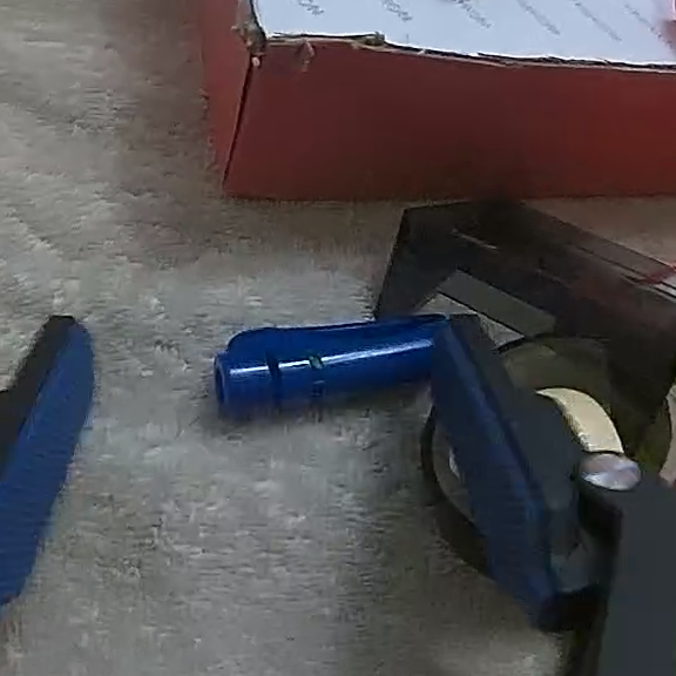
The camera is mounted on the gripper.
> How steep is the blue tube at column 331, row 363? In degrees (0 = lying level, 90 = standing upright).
3°
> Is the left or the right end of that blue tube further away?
the right end
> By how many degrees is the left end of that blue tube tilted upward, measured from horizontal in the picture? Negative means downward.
-9
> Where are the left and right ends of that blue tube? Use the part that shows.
column 212, row 379 and column 449, row 343
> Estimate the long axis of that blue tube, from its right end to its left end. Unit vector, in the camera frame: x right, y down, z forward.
(-0.95, 0.14, -0.27)
